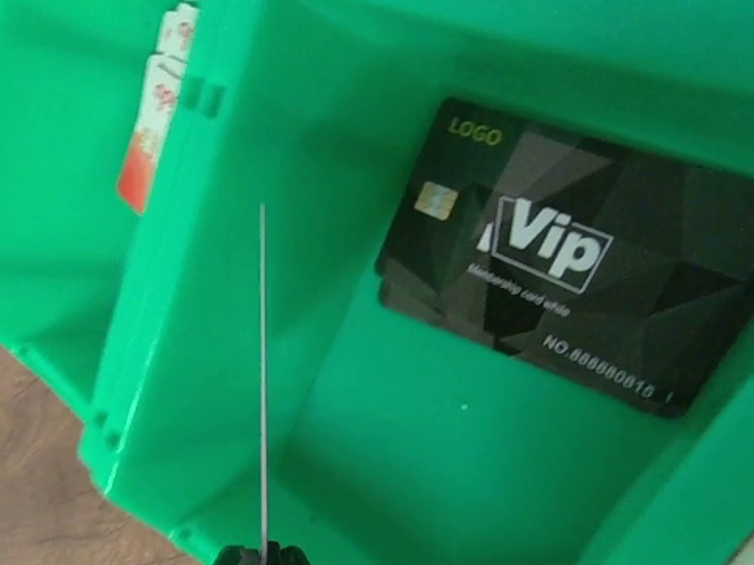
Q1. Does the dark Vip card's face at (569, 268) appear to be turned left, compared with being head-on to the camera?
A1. Yep.

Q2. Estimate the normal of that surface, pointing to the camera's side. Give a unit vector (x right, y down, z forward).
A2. x=-0.52, y=-0.02, z=-0.86

